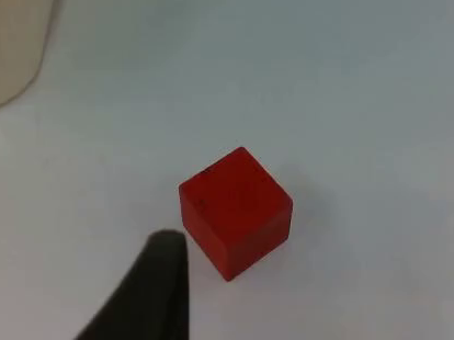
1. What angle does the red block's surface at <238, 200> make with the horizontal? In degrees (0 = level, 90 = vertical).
4°
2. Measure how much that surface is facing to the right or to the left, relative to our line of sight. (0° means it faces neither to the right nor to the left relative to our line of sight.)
Right by 2°
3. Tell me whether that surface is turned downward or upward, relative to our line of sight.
Up
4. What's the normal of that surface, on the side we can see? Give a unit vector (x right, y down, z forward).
[0.01, -0.51, -0.86]
